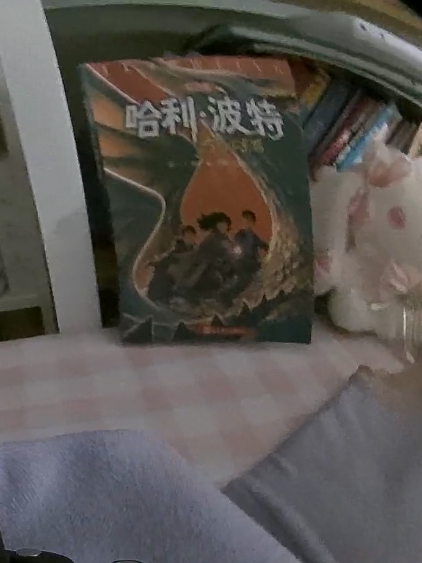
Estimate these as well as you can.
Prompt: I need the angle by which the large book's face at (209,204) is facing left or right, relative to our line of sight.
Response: 7° right

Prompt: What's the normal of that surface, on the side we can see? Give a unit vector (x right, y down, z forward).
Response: x=0.11, y=0.19, z=-0.97

